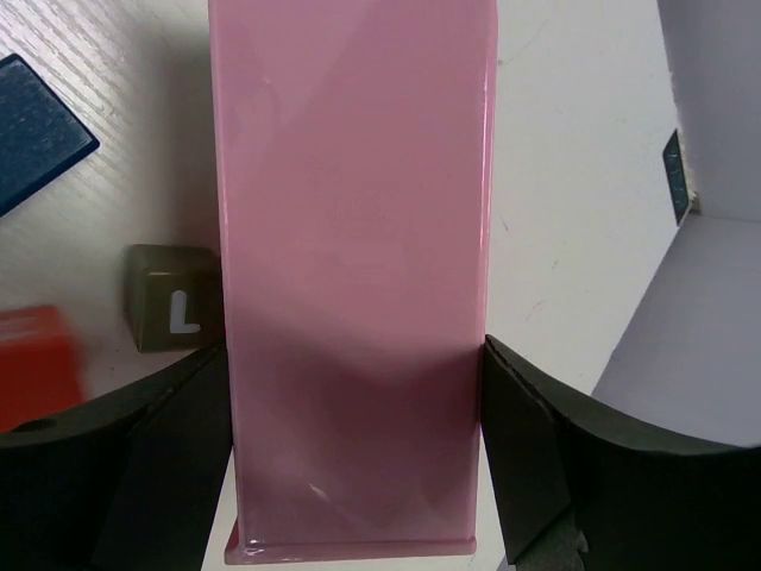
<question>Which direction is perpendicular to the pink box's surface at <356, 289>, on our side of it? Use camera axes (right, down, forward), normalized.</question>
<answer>(0.07, 0.18, -0.98)</answer>
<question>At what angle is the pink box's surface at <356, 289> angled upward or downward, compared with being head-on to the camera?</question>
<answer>Down by 11°.</answer>
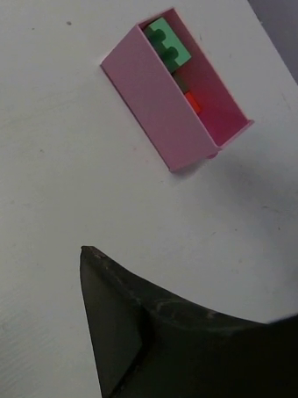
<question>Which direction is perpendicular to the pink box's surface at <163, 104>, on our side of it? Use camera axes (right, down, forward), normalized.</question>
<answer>(-0.57, 0.49, -0.66)</answer>
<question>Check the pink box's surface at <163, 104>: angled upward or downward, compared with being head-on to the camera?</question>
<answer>Down.</answer>
